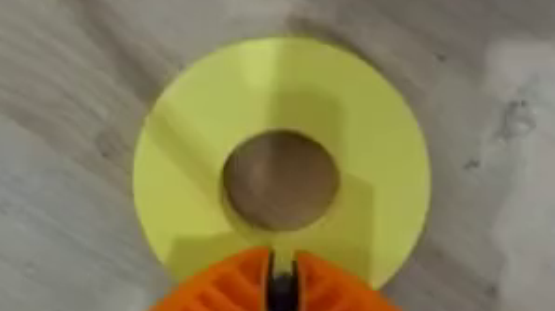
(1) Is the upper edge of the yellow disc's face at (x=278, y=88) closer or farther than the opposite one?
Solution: closer
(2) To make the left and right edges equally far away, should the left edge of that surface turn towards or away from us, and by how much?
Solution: turn it towards us by 1°
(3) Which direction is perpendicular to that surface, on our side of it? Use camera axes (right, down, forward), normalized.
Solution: x=-0.01, y=0.23, z=-0.97
